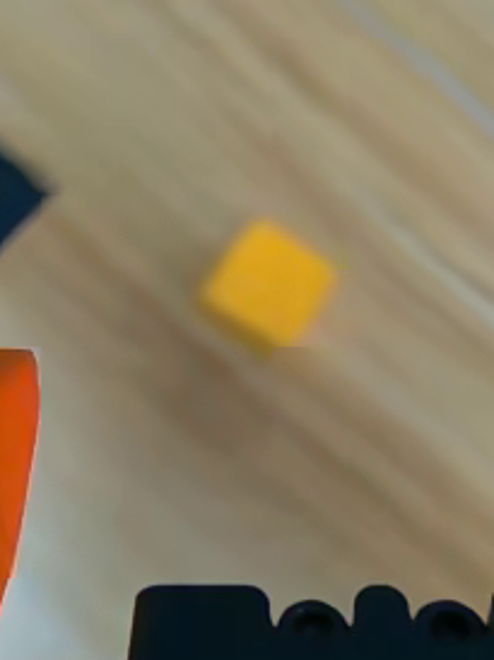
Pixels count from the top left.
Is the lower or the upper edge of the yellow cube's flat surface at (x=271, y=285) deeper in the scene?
The upper edge
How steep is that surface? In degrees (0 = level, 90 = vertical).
3 degrees
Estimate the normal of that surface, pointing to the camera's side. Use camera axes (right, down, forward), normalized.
x=0.15, y=-0.16, z=-0.98
